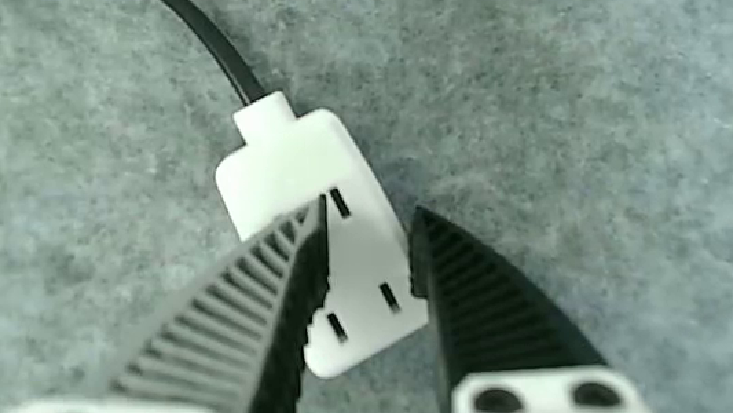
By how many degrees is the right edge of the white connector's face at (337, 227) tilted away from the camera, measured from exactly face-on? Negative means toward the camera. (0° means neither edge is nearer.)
-6

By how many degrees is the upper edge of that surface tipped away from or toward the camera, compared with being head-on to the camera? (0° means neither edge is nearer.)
Toward by 5 degrees.

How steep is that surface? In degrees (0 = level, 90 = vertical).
12 degrees.

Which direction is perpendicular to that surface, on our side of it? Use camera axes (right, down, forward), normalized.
[-0.05, 0.06, -1.00]

